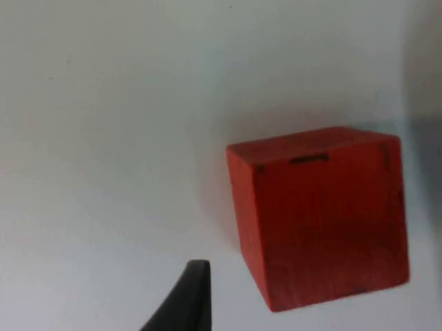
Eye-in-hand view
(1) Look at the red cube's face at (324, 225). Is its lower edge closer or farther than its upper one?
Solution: farther
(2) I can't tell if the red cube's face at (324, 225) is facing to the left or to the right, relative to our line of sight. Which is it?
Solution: right
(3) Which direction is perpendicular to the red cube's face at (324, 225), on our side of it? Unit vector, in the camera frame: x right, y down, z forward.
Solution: x=0.12, y=0.13, z=-0.98
